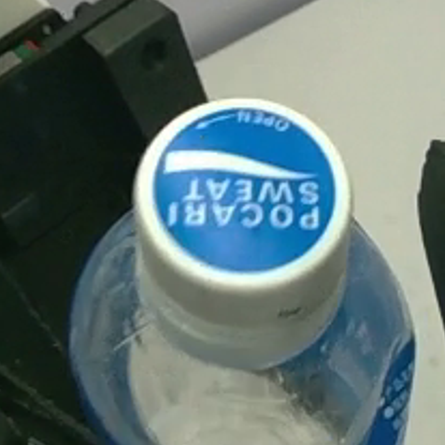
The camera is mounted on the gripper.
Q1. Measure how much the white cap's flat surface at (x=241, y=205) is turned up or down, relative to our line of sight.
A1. Up by 23°.

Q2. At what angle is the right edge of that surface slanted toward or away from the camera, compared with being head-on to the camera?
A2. Away by 1°.

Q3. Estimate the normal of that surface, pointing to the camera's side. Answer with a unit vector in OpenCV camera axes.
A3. [0.00, -0.38, -0.93]

